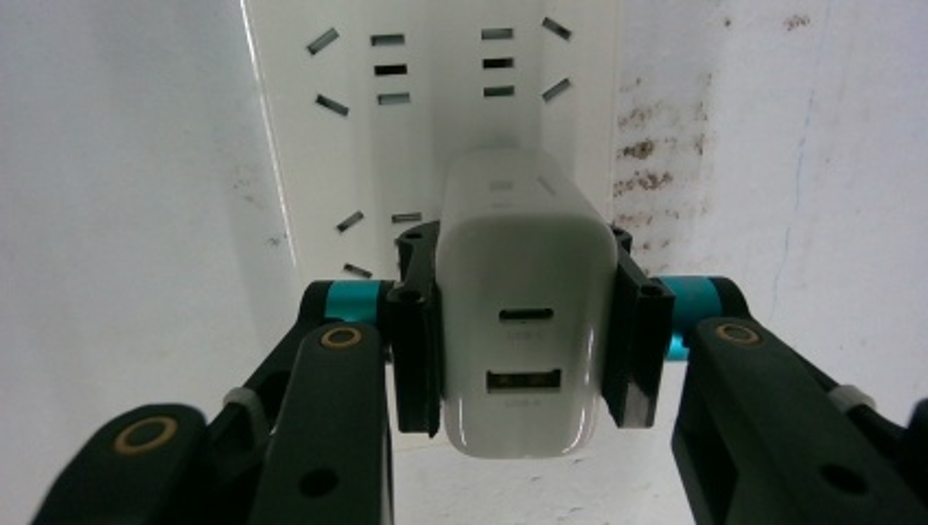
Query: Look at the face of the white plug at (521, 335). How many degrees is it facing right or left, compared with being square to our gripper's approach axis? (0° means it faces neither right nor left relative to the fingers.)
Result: 2° right
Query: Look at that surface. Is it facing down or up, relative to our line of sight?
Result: down
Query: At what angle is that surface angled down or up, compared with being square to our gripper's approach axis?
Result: 3° down
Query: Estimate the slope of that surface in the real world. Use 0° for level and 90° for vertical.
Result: 6°
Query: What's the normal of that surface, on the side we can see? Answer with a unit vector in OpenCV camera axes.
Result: (0.04, 0.35, -0.94)
